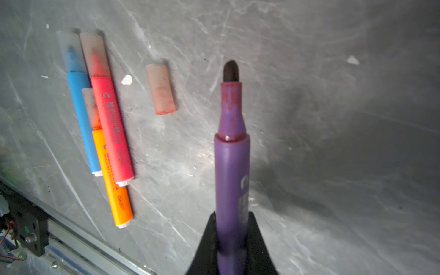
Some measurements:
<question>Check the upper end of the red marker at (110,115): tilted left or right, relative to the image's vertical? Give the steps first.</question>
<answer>Ends: upper (89,32); lower (127,184)
Result: Left.</answer>
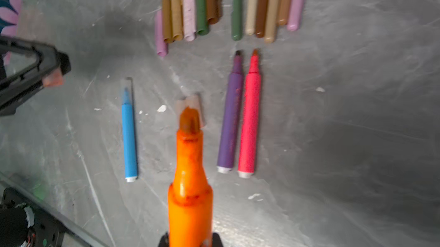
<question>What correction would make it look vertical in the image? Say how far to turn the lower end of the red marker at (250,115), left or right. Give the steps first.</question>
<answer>Ends: lower (245,178); upper (256,49)
Result: Turn it right by 5 degrees.</answer>
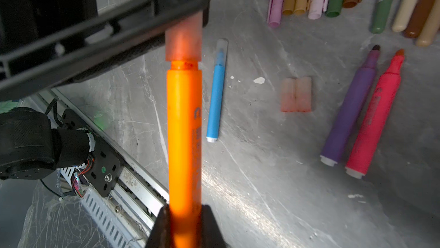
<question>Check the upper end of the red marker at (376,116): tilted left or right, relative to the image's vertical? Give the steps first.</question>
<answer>Ends: upper (402,49); lower (353,177)
Result: Right.</answer>
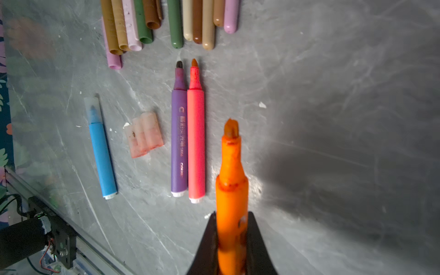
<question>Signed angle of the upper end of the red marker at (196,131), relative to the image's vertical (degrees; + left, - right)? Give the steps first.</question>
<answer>Ends: upper (195,59); lower (197,203)
Result: 1</answer>
